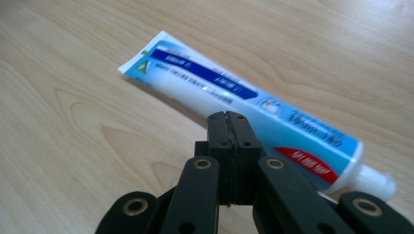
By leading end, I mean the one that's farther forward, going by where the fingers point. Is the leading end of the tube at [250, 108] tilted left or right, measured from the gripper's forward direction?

left

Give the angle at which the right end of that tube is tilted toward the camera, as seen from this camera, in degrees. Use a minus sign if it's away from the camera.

26

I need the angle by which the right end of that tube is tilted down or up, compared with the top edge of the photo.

down by 30 degrees

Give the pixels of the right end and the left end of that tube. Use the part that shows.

[395, 192] and [132, 41]

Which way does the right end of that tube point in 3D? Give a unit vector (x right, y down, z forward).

(0.75, 0.50, -0.43)

